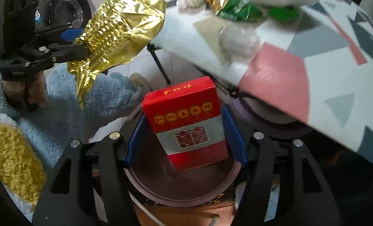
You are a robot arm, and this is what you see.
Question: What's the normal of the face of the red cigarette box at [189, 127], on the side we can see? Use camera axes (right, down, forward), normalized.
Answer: (0.07, 0.53, -0.84)

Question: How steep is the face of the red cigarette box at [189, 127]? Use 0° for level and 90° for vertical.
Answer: 55°

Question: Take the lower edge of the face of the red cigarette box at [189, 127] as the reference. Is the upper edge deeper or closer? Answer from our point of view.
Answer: closer

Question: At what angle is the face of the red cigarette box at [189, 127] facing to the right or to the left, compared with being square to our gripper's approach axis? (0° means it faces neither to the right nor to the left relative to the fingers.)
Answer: 4° to the right

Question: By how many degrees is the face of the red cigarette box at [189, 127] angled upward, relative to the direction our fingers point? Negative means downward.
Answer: -1

